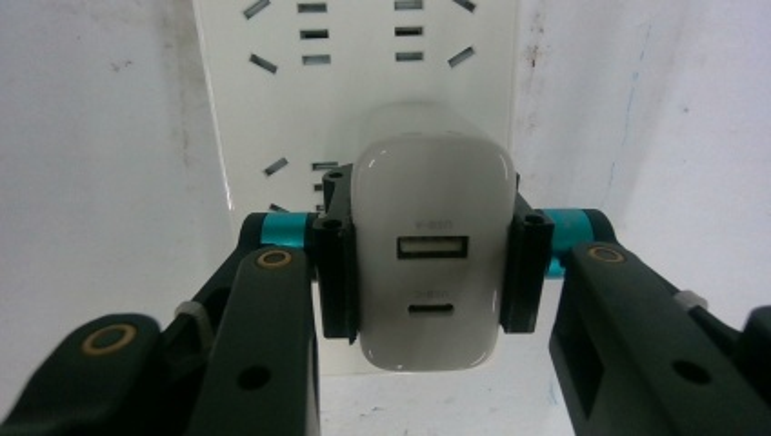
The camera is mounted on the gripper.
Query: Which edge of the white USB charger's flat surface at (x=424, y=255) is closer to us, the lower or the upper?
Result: upper
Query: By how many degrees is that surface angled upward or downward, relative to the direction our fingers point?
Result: 1 degree down
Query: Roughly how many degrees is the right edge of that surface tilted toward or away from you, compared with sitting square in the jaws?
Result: 0 degrees
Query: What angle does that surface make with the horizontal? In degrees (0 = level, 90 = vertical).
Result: 2 degrees
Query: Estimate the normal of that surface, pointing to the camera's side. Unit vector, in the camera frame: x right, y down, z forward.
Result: x=0.01, y=0.32, z=-0.95
